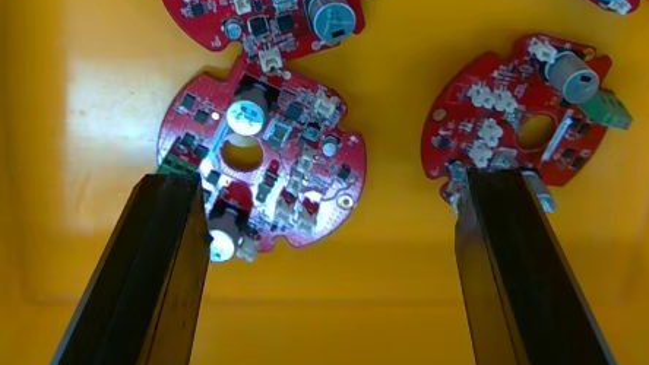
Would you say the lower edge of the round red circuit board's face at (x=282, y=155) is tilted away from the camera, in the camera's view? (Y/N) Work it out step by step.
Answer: Normal (right, down, forward): x=-0.11, y=0.59, z=-0.80
Result: Y
